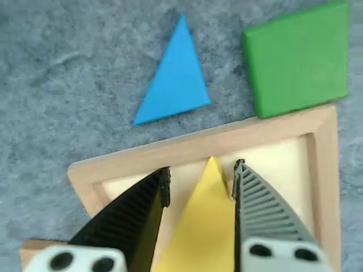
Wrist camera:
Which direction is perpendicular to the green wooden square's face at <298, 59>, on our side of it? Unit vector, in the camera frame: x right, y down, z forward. [-0.02, 0.46, -0.89]
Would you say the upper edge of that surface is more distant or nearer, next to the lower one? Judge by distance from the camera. nearer
